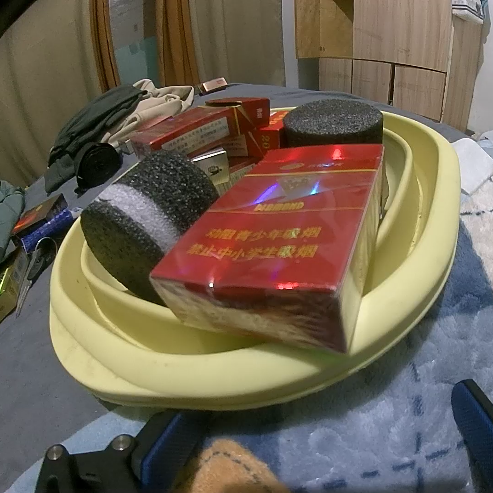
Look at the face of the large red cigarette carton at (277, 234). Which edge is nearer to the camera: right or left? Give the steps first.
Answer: Normal (right, down, forward): (-0.29, -0.77, -0.57)
Result: right
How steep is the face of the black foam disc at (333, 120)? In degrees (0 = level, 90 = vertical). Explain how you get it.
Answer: Normal (right, down, forward): (-0.24, -0.64, -0.73)
Up: (-0.24, -0.72, -0.65)
Result: 6°
